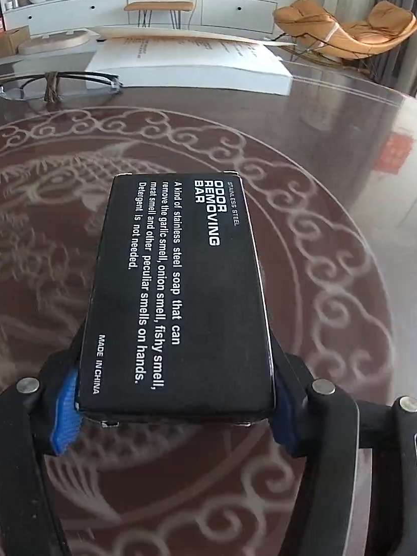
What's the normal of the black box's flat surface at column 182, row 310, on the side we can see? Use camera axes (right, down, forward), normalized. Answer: x=0.09, y=-0.51, z=-0.86
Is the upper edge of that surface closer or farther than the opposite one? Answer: Farther
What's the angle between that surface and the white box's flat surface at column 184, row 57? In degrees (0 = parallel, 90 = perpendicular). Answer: 2°
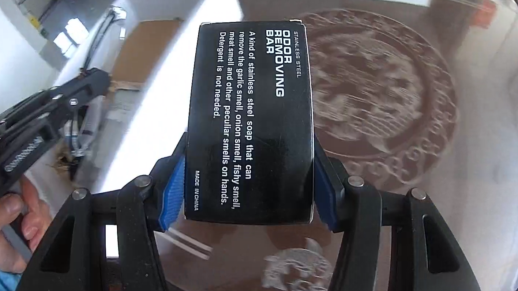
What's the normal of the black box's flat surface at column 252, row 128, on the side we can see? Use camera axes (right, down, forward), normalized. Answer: x=0.00, y=-0.01, z=-1.00
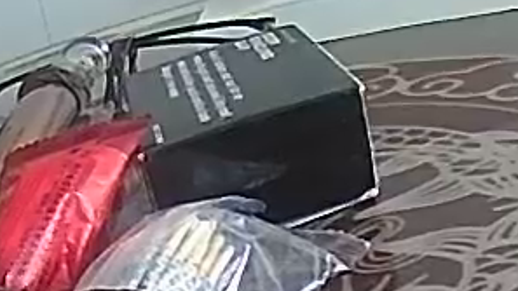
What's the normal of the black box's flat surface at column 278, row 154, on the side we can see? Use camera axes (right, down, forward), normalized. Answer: x=0.13, y=0.28, z=-0.95
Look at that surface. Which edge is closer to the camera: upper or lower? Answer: Upper
